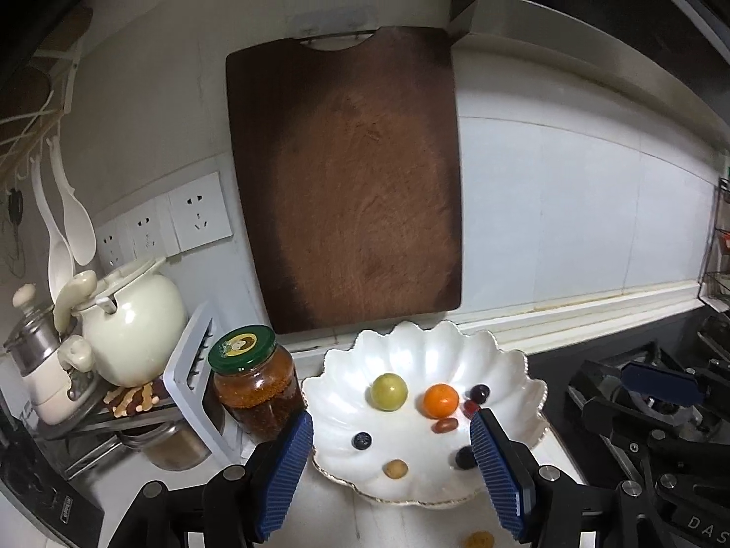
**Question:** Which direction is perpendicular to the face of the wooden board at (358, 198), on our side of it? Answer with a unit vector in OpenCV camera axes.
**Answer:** (0.07, 0.35, -0.94)

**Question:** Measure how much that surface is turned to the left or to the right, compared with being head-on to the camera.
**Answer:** 2 degrees right

